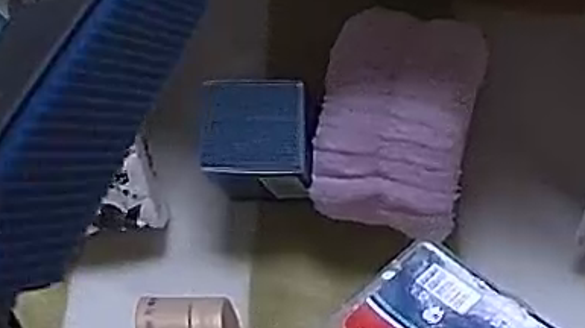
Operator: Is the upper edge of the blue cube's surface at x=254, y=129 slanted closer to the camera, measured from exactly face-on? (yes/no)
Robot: no
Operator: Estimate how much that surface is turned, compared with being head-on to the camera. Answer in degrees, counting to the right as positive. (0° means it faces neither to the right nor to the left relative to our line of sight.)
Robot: -16
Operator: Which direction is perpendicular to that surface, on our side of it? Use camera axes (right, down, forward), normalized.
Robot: [-0.23, -0.30, -0.93]
